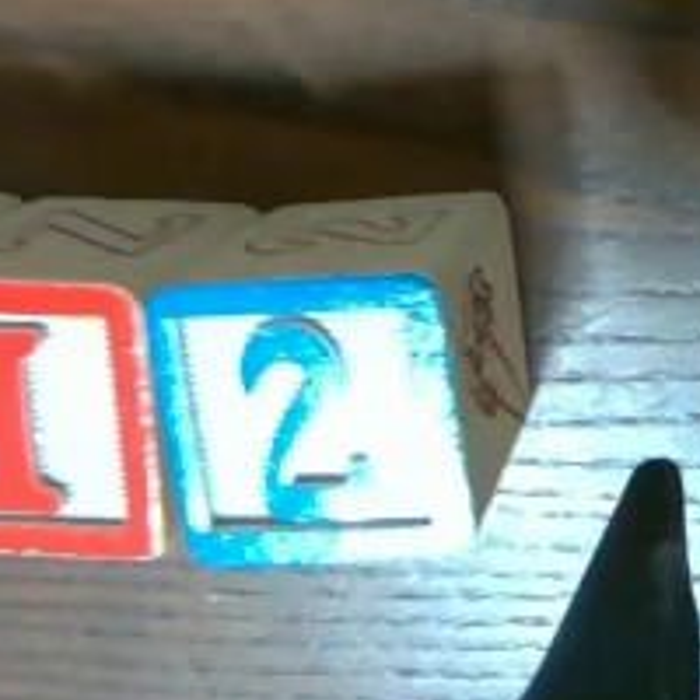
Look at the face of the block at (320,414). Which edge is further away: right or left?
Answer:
Left
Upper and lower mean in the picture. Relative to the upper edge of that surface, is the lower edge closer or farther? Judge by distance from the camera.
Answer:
Farther
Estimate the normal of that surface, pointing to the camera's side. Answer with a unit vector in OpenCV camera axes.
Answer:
[-0.31, 0.35, -0.88]
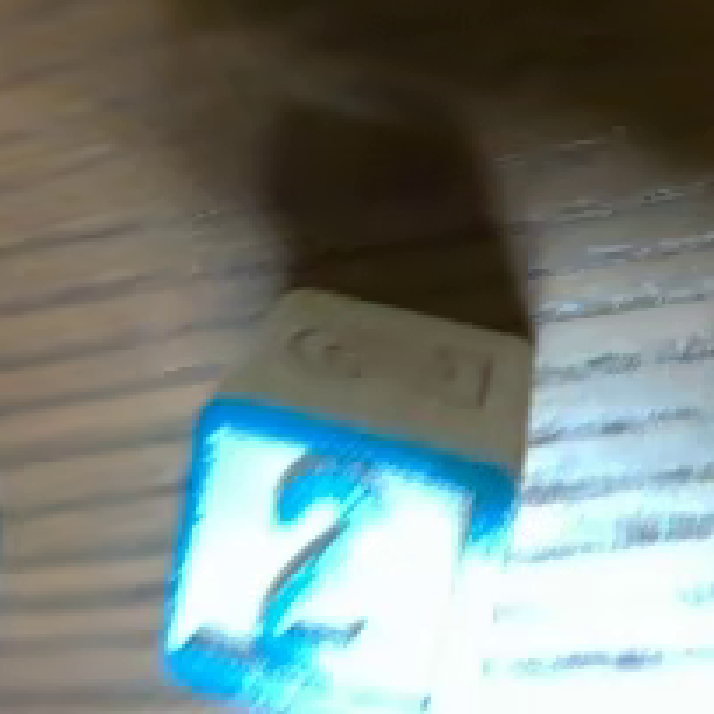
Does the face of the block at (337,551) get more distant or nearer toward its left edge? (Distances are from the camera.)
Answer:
More distant
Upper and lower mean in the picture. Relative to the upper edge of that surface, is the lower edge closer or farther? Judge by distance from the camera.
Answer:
Farther
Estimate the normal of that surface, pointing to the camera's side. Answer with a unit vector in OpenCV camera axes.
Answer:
[-0.20, 0.38, -0.90]
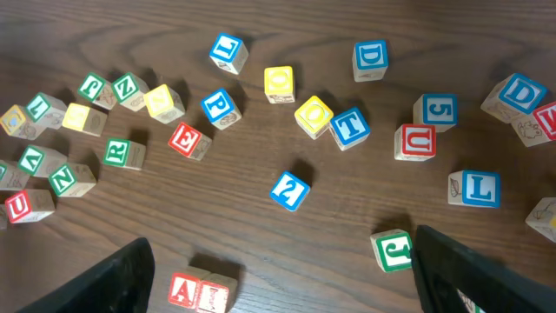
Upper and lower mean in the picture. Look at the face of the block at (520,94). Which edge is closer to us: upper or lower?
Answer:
Lower
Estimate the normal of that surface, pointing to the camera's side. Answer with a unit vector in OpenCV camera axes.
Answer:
[-0.19, -0.16, -0.97]
